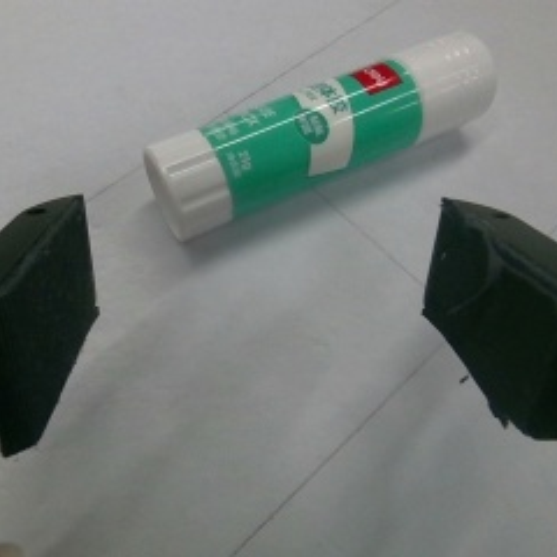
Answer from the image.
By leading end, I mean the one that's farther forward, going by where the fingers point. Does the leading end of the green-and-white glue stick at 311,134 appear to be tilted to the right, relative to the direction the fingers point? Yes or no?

Yes

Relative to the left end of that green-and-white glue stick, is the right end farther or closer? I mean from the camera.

Farther

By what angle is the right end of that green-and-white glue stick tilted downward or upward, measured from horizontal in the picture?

Up by 21°

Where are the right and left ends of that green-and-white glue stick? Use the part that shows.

492,63 and 156,195

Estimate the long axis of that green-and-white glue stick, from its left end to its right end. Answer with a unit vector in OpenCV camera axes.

x=0.88, y=-0.40, z=0.27

